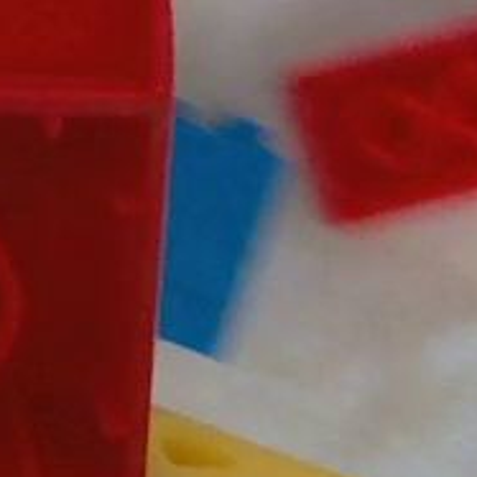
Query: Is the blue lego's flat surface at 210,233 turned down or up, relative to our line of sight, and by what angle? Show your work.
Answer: Normal (right, down, forward): (0.17, 0.04, -0.98)
Result: 2° down
